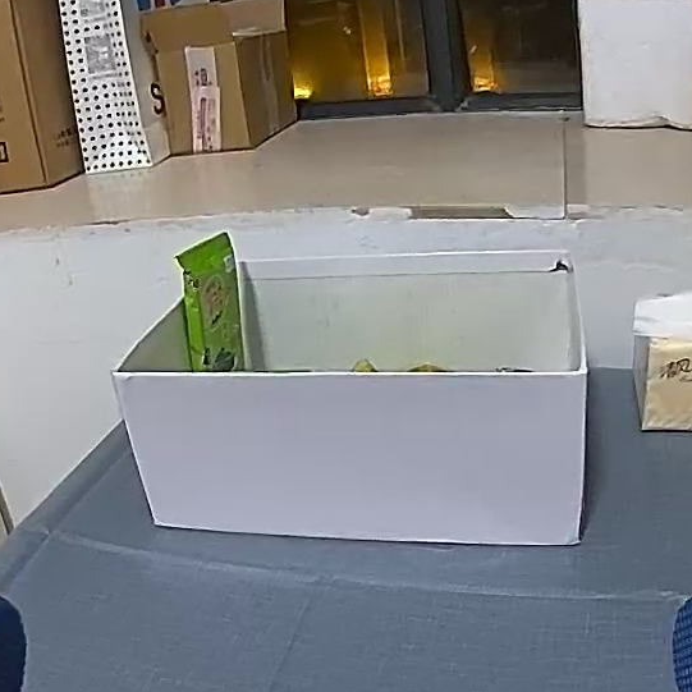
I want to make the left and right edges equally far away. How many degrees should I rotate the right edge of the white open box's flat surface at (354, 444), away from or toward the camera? Turn it away from the camera by 13 deg
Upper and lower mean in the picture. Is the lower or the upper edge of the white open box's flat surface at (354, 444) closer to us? Upper
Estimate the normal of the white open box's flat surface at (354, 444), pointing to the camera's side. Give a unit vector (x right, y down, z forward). [-0.20, 0.45, -0.87]
